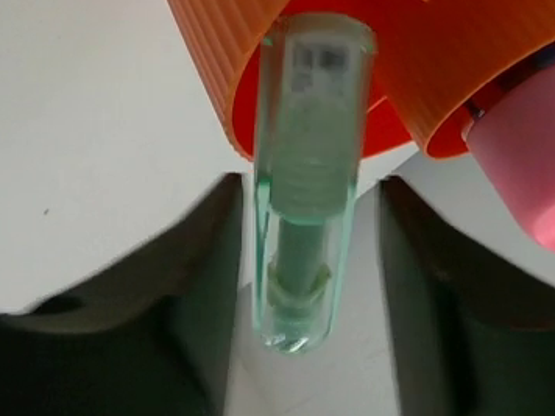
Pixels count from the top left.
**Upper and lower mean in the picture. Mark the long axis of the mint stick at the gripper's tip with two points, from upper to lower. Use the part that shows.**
(319, 12) and (290, 353)

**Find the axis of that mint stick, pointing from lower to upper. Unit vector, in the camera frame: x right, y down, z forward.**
(0.06, -0.89, -0.45)

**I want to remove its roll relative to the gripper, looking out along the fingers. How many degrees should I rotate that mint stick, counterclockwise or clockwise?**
Turn it 6 deg counterclockwise

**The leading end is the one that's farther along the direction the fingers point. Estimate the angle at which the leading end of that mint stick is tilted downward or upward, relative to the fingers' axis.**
57 deg upward

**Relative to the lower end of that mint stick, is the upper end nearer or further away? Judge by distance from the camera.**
Nearer

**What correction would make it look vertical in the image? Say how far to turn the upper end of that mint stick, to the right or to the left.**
Turn it 5 deg to the left

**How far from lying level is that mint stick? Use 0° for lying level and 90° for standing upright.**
39 deg

